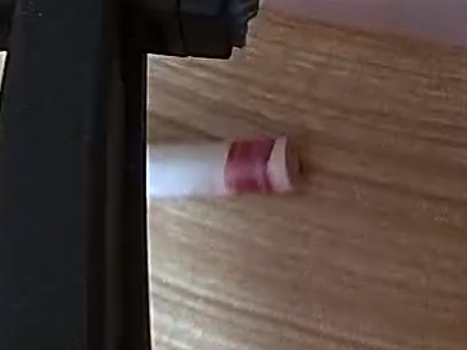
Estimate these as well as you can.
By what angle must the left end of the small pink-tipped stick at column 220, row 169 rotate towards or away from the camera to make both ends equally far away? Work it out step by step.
Ends: left column 143, row 174; right column 295, row 161
Axis, right to left (right, down, forward): (-0.89, 0.12, 0.43)
Result: turn it 27° towards the camera
